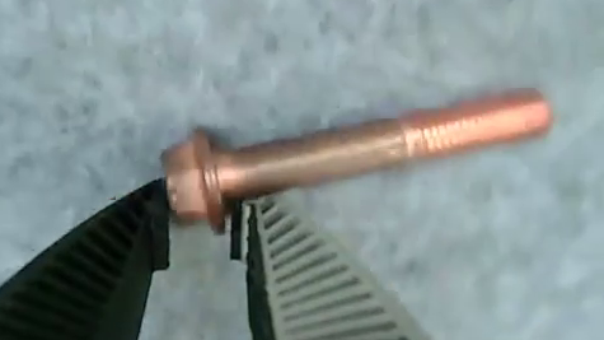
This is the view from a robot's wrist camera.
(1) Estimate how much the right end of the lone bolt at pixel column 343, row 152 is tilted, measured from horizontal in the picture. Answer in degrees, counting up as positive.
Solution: 12
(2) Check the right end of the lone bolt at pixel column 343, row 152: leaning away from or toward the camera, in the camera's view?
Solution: away from the camera
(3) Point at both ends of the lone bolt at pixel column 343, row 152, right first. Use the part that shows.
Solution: column 551, row 108 and column 166, row 189
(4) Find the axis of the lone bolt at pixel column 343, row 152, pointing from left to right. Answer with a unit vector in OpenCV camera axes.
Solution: [0.97, -0.21, 0.14]
